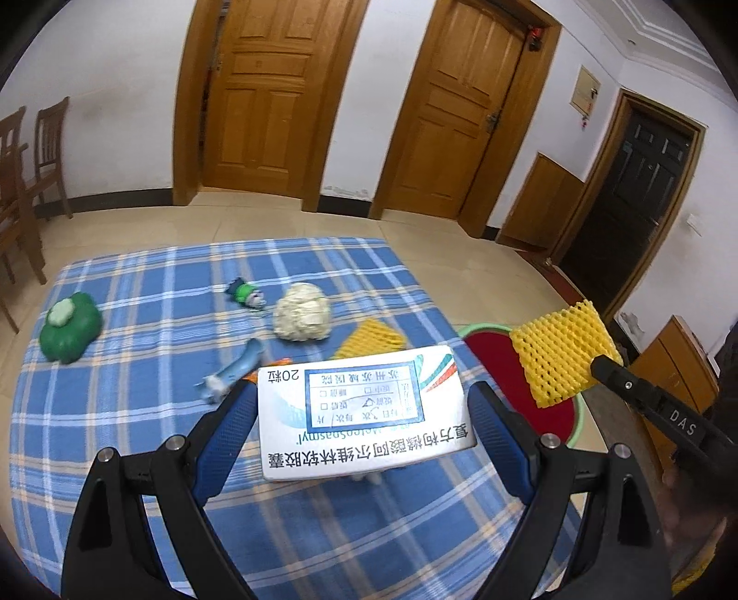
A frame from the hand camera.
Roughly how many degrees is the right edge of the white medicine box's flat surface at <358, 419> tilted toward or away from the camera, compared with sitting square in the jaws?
2 degrees away from the camera.
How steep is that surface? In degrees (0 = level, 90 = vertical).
17 degrees.
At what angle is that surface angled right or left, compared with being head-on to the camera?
2 degrees right.
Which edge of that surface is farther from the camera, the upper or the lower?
The upper edge.
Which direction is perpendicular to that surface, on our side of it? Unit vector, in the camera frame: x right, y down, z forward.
(0.06, -0.57, -0.82)
